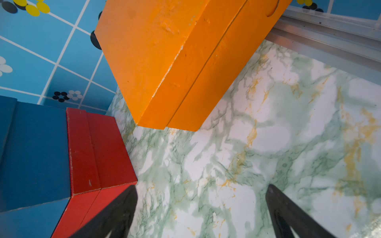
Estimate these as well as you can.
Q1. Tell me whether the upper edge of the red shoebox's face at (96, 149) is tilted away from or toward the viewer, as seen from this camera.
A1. away

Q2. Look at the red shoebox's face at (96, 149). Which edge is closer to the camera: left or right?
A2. left

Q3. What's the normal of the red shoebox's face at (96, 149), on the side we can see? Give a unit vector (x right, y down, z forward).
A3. x=0.58, y=-0.77, z=-0.28

